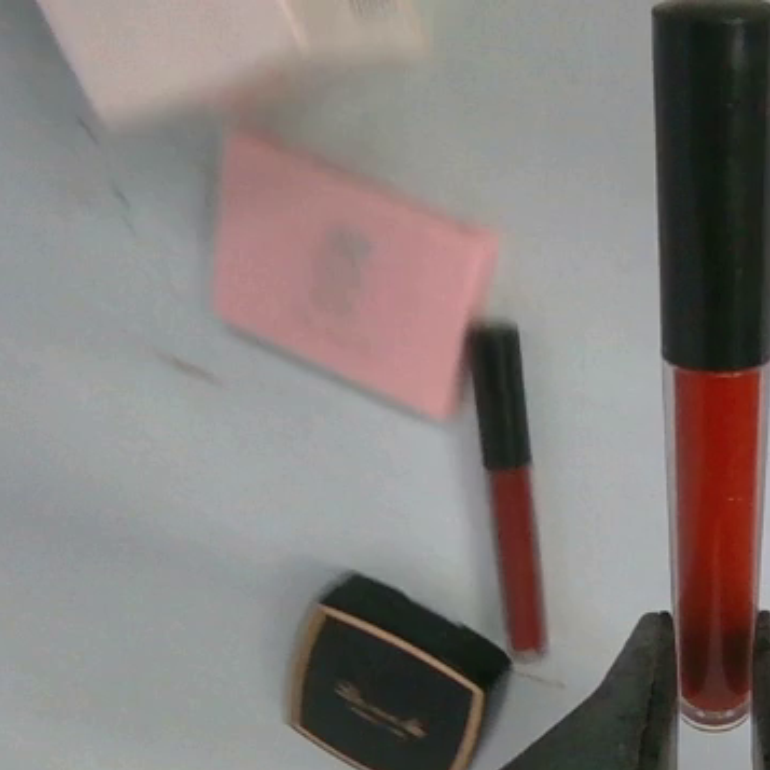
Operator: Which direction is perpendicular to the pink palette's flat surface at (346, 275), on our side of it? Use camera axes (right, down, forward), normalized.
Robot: x=-0.51, y=0.32, z=-0.80
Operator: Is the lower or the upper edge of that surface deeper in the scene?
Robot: the lower edge
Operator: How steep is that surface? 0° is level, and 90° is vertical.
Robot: 1°
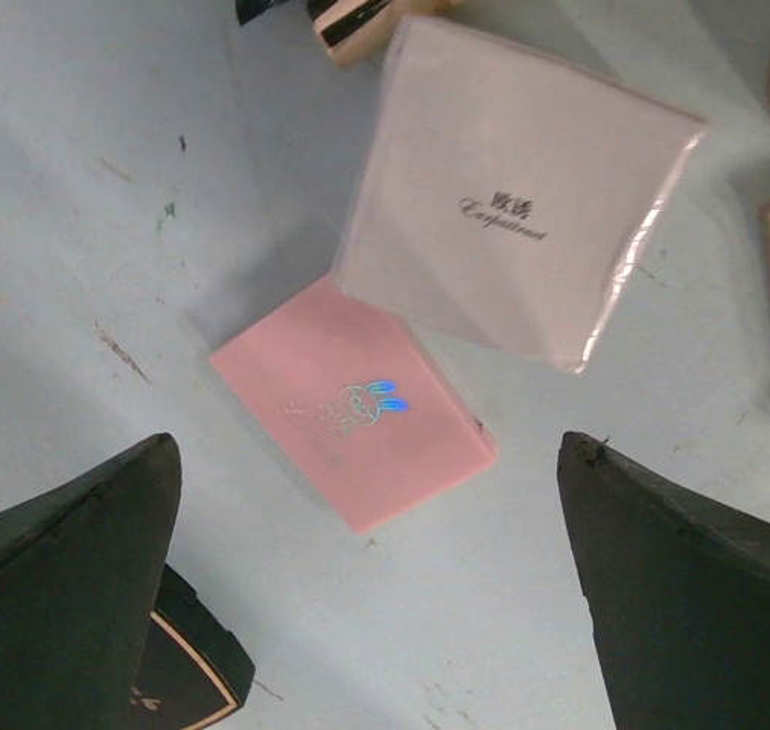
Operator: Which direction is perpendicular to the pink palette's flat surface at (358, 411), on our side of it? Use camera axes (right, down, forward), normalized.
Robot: x=-0.09, y=0.40, z=-0.91
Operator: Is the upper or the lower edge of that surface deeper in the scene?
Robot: the lower edge
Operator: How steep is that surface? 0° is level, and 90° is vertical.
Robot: 0°
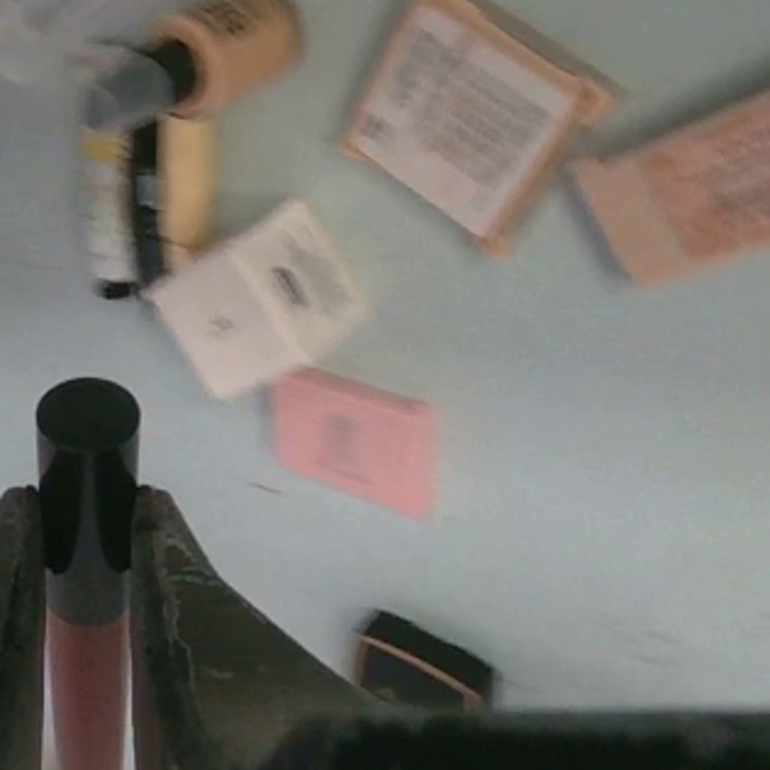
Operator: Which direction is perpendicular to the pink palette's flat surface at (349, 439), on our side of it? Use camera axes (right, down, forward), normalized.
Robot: x=-0.47, y=0.47, z=-0.75
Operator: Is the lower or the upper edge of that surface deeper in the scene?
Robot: the lower edge
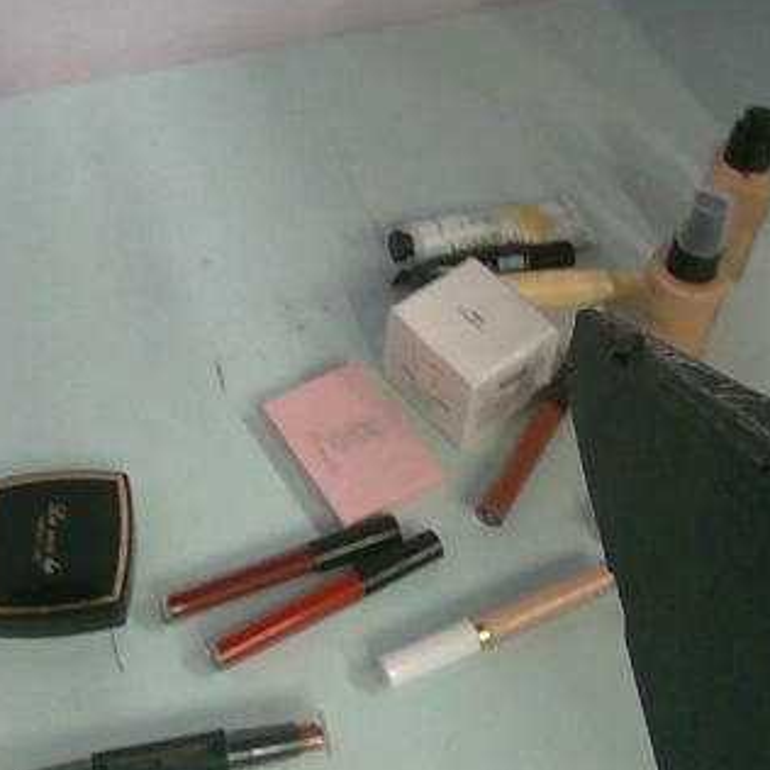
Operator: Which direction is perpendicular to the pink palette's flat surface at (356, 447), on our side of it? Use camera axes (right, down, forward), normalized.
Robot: x=0.05, y=-0.60, z=-0.80
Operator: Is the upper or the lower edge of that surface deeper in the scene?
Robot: the upper edge
